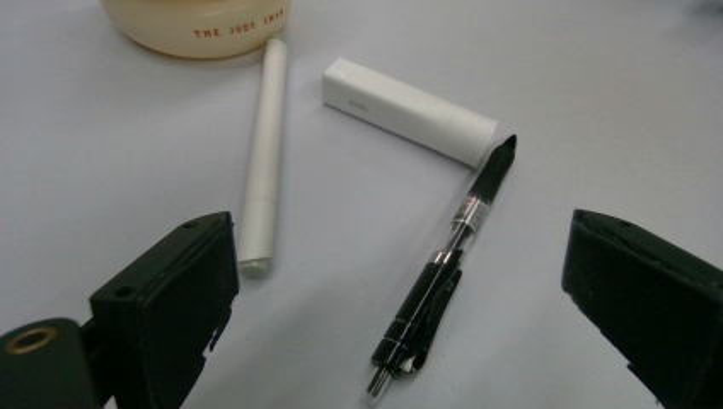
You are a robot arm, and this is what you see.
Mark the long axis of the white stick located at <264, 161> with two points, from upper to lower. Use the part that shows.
<279, 38> and <251, 278>
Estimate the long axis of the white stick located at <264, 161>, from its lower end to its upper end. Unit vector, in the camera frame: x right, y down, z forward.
(-0.07, -0.81, 0.58)
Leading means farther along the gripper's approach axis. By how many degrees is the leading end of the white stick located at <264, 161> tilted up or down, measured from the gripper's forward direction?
up by 37°
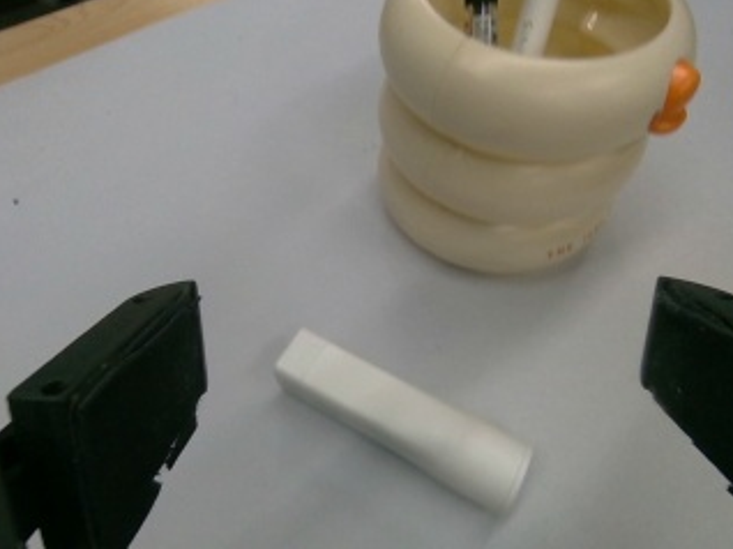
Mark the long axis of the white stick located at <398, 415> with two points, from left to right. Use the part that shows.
<283, 348> and <523, 488>
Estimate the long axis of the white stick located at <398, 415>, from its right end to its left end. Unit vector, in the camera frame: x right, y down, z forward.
(-0.86, -0.44, 0.27)
